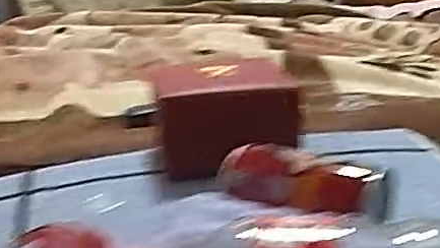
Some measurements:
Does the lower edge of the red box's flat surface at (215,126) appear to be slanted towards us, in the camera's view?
no
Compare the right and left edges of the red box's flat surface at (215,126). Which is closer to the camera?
the left edge
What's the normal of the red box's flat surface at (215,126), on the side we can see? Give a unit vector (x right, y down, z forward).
[0.18, 0.24, -0.95]
